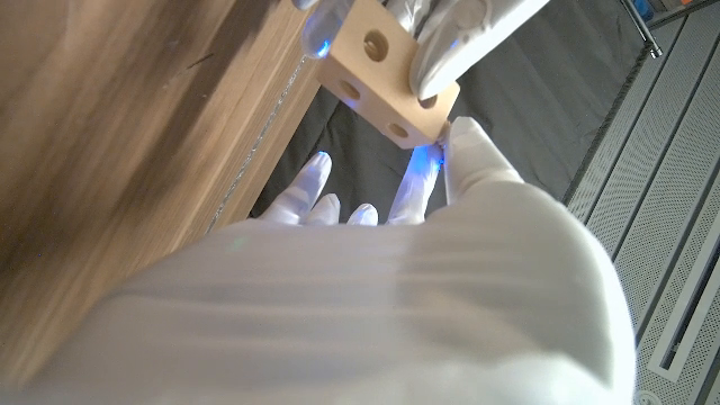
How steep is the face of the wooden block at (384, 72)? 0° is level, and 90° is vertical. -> 86°
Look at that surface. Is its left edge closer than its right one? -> Yes
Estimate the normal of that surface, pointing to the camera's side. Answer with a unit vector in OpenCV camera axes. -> [0.27, 0.08, -0.96]
